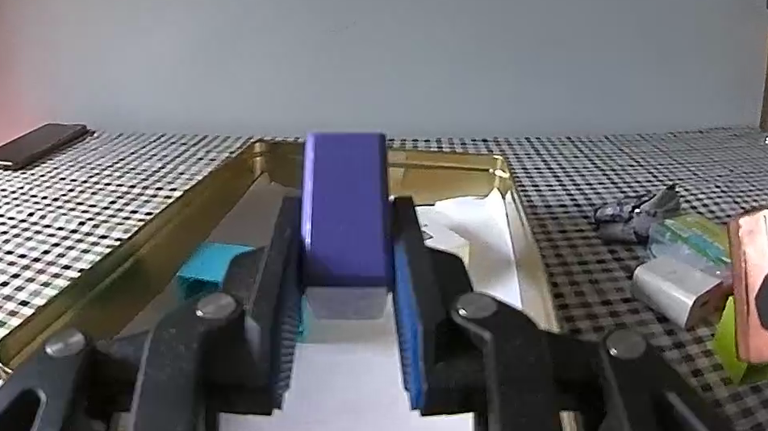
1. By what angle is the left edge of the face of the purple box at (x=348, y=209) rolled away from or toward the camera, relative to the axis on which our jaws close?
3 deg away
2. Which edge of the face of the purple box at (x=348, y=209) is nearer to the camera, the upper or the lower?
Lower
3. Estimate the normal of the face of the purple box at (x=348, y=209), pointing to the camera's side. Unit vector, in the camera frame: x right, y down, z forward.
[0.03, -0.34, -0.94]
